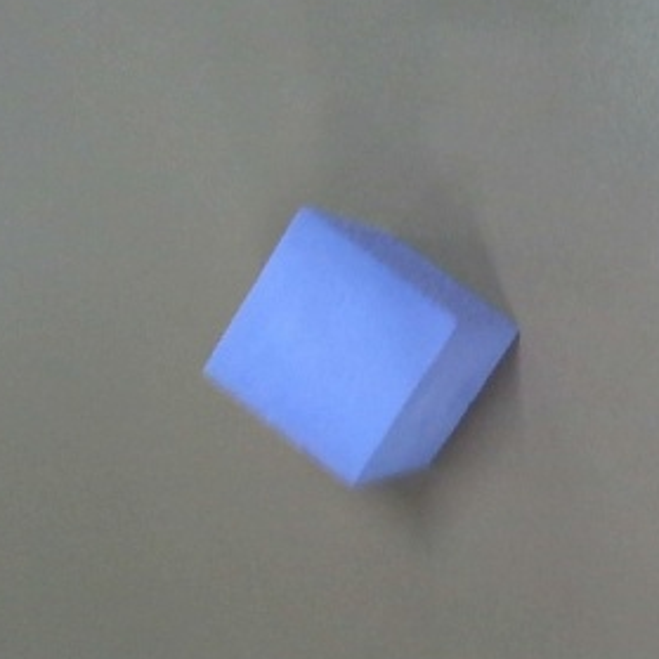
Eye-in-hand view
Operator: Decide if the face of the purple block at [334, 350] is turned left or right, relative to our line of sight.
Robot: left
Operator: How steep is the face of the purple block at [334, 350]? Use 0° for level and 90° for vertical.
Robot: 1°
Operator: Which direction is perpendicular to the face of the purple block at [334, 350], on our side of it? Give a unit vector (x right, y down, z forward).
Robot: (-0.45, -0.04, -0.89)
